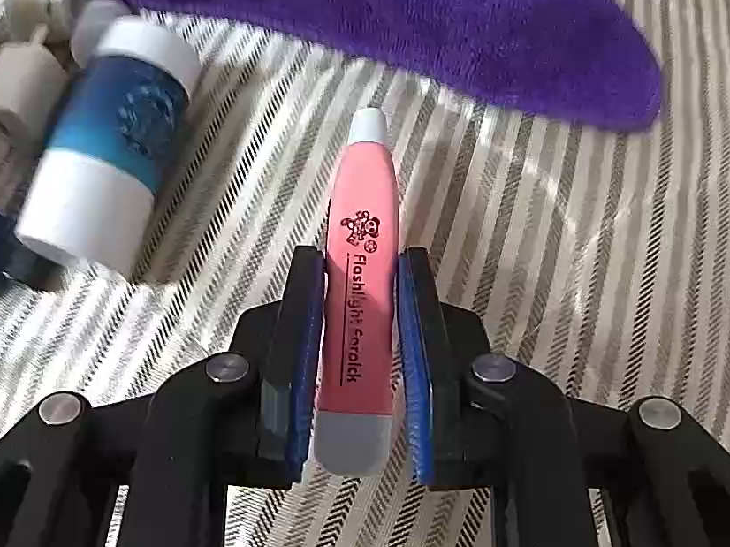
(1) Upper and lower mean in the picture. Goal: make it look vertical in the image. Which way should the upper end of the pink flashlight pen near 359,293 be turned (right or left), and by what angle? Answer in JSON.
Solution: {"turn": "left", "degrees": 3}
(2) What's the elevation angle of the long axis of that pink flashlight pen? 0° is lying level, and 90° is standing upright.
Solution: 0 deg
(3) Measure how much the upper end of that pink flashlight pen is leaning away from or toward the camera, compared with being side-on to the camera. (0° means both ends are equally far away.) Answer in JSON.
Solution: {"direction": "away", "degrees": 16}
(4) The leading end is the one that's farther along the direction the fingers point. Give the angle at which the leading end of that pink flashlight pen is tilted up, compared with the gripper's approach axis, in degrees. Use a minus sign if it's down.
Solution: 44
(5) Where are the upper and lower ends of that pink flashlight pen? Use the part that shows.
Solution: 367,107 and 351,476
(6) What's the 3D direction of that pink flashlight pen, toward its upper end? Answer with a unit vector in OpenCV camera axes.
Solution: (0.04, -0.96, 0.27)
